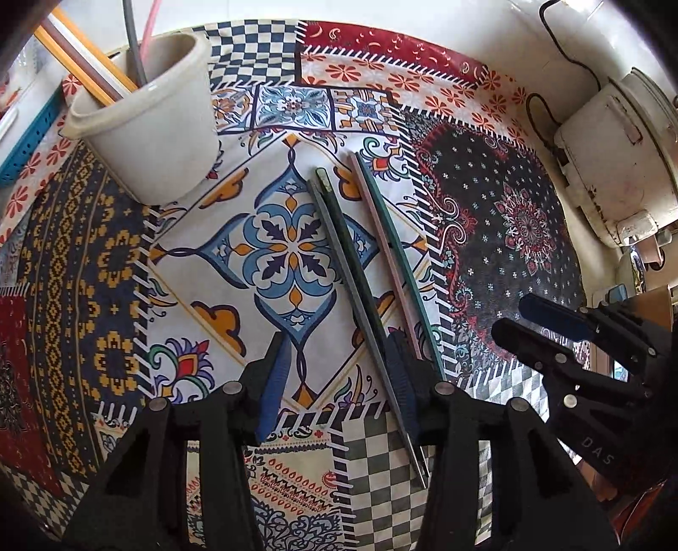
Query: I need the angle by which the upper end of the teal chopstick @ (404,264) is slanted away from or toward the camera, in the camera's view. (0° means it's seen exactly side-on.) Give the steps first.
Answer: Ends: upper (356,151); lower (443,379)
Axis, lower to upper (right, down, forward): (-0.32, -0.93, 0.17)
Result: 9° away from the camera
